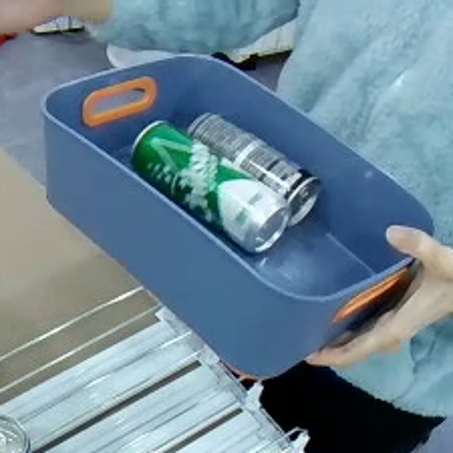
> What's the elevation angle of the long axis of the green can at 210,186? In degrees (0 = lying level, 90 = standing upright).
0°.
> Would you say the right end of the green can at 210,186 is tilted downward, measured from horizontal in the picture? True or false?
True.
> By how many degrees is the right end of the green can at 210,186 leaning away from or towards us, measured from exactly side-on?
25° towards us.
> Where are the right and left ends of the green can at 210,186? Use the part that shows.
281,236 and 137,139
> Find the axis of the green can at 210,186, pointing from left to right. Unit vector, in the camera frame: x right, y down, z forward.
[0.75, 0.54, -0.37]
